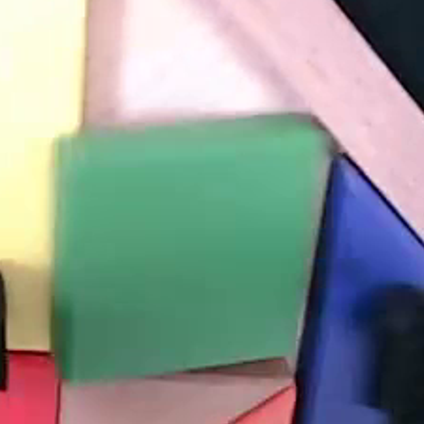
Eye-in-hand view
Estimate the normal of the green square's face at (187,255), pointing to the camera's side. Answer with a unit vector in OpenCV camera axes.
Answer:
(0.30, 0.40, -0.87)
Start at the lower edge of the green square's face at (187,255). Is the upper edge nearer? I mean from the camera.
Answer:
Yes
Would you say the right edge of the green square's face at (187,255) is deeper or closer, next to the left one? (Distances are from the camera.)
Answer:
Deeper
